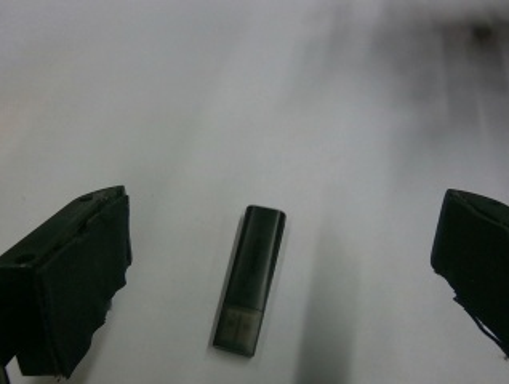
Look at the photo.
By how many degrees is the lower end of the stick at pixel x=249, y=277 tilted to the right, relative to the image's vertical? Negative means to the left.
-12

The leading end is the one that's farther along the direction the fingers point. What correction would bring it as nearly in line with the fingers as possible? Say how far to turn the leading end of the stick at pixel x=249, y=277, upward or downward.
Turn it 41 deg downward

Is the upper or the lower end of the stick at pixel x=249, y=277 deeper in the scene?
The upper end

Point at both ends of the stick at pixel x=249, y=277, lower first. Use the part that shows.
x=233, y=354 and x=264, y=206

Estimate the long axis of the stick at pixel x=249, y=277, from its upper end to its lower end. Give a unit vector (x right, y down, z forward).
x=-0.19, y=0.83, z=-0.52

